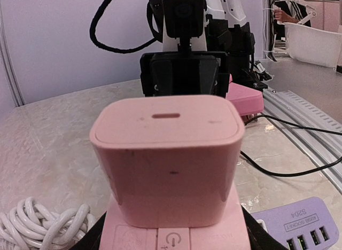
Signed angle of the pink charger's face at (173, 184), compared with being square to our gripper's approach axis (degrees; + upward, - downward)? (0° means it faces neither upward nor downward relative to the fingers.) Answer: -3
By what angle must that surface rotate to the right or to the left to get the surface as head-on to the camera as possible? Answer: 0 degrees
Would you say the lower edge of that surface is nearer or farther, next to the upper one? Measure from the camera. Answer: farther
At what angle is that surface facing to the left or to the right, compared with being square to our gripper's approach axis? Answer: left by 1 degree
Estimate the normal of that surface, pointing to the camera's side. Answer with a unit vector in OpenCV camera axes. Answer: x=-0.01, y=0.50, z=-0.86
